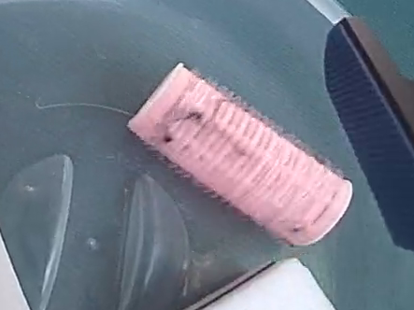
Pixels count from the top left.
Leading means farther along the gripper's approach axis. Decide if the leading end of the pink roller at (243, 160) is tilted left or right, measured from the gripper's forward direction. left
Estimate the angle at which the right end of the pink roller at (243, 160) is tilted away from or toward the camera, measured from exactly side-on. away from the camera by 9°
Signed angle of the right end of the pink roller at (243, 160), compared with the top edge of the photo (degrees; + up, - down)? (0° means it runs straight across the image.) -38
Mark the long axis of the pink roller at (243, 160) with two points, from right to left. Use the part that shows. (333, 227) and (156, 88)
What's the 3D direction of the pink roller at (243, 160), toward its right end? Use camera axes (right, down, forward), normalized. x=0.76, y=0.64, z=0.10
